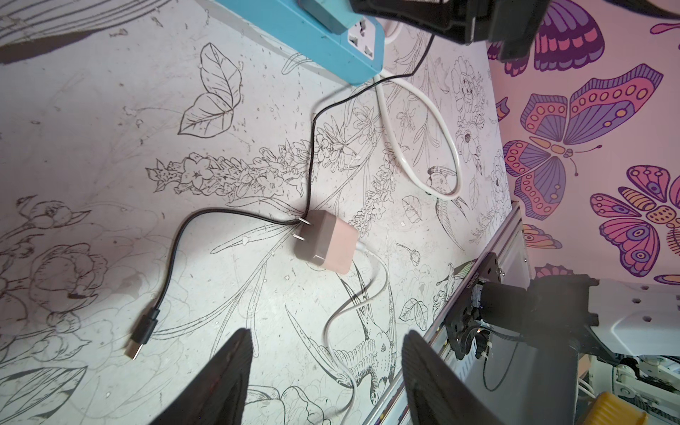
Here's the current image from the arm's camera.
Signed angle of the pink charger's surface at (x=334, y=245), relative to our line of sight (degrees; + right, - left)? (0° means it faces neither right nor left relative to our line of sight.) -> 42
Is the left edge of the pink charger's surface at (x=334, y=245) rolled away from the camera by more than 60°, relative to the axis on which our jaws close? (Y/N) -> N
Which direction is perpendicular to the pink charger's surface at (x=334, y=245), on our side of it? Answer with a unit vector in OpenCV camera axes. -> x=0.68, y=0.00, z=-0.73
